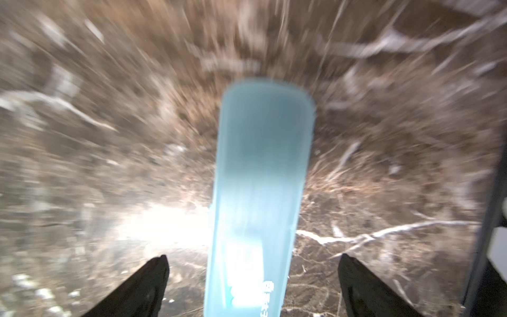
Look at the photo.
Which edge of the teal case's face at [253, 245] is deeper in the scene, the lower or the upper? the lower edge
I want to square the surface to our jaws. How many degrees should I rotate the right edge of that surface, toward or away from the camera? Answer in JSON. {"turn": "away", "degrees": 1}
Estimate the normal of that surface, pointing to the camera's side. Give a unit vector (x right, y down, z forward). [-0.01, 0.12, -0.99]
